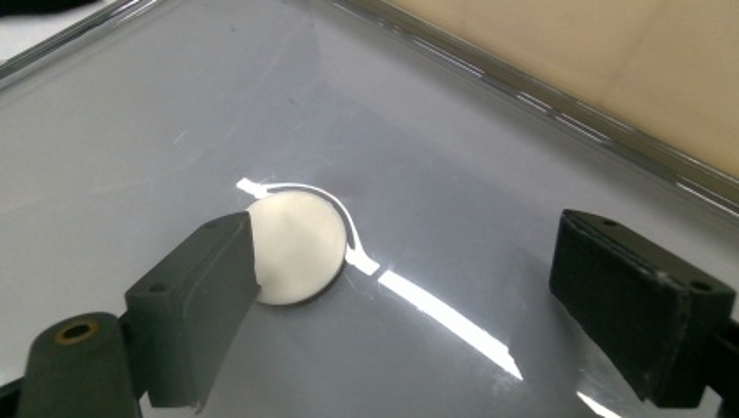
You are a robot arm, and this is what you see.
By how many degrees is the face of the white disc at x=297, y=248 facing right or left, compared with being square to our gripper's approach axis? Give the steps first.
Normal (right, down, forward): (-0.05, -0.46, -0.89)
Fingers: (-0.01, -0.31, 0.95)
Result: Left by 5°
